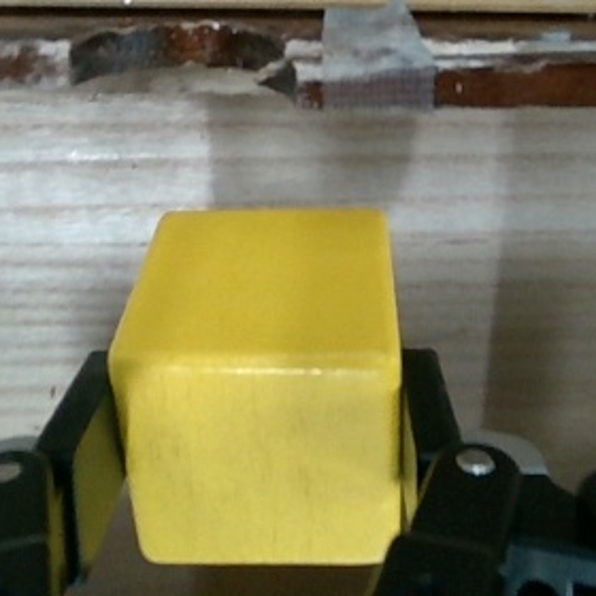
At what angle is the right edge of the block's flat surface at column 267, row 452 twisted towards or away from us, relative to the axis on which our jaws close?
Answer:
4° towards us.
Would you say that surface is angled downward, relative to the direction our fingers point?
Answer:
Yes.
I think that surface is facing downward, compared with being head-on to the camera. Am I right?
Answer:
Yes.
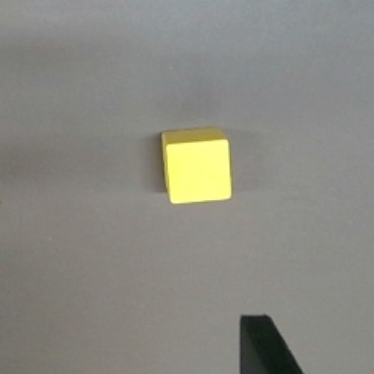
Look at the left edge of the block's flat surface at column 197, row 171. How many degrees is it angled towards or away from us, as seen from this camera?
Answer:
7° towards us.
